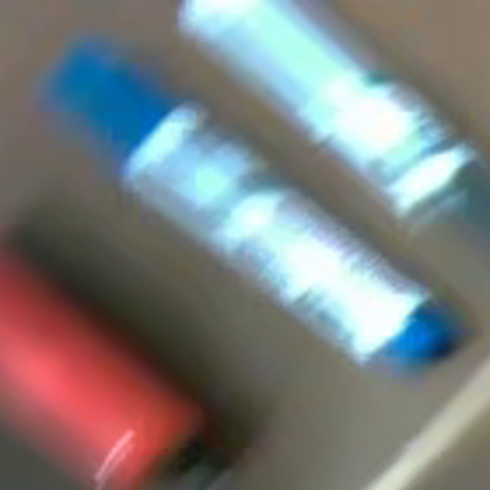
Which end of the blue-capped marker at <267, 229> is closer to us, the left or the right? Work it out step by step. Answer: Ends: right <438, 365>; left <60, 64>
Axis, left to right (right, down, forward): [0.59, 0.49, -0.64]
Result: Right
